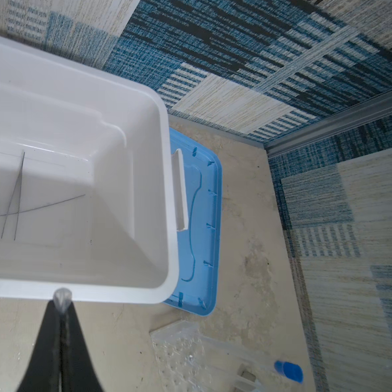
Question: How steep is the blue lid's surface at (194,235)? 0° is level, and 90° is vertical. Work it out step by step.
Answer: Normal (right, down, forward): x=0.73, y=-0.25, z=-0.63
Up: x=0.73, y=-0.23, z=-0.64
Result: 1 degree

